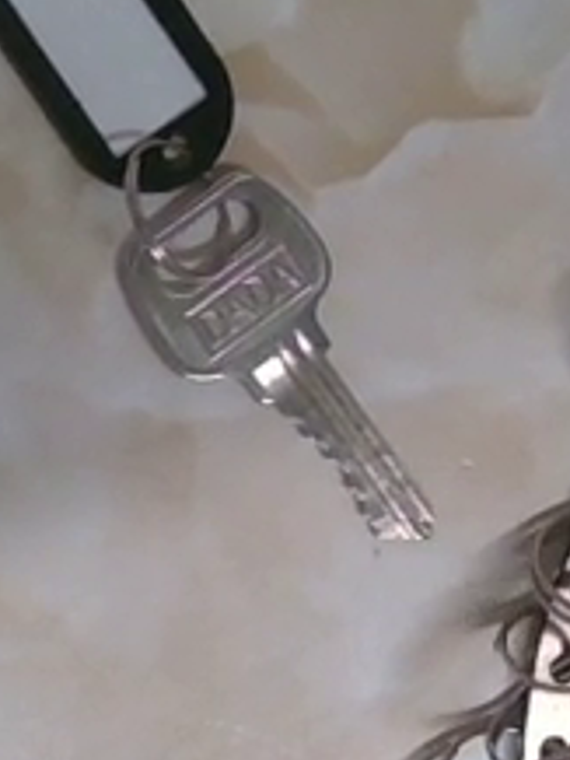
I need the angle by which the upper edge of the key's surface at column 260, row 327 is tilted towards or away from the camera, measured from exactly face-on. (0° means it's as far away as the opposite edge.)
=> 2° away from the camera
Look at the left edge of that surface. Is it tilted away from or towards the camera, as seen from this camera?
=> towards the camera
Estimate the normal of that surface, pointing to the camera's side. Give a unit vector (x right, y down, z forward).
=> [0.33, 0.01, -0.94]
